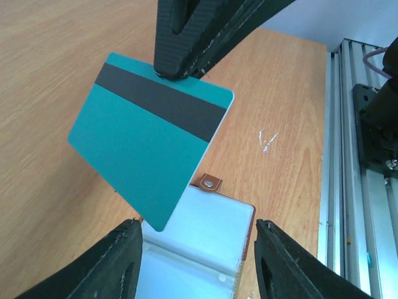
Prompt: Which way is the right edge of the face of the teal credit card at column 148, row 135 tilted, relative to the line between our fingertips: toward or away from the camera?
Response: Toward

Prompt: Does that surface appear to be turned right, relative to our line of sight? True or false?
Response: False

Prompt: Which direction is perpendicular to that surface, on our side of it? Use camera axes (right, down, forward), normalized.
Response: [-0.55, -0.21, -0.81]

